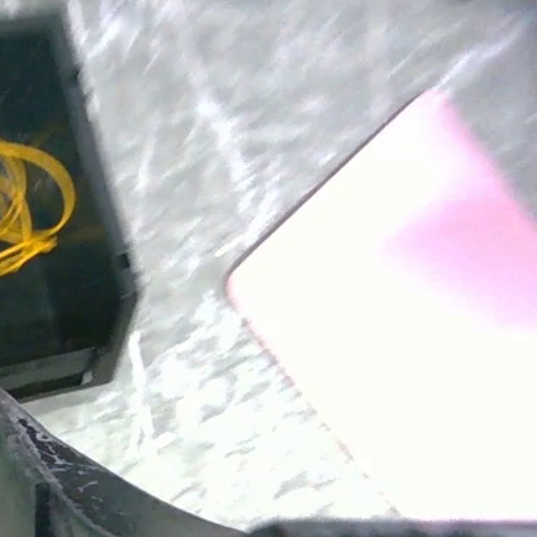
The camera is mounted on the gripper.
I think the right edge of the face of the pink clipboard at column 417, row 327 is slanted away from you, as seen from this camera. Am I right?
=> yes
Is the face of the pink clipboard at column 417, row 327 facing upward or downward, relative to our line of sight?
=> upward
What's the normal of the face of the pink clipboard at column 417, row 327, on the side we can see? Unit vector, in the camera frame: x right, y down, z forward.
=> (0.63, -0.19, -0.75)
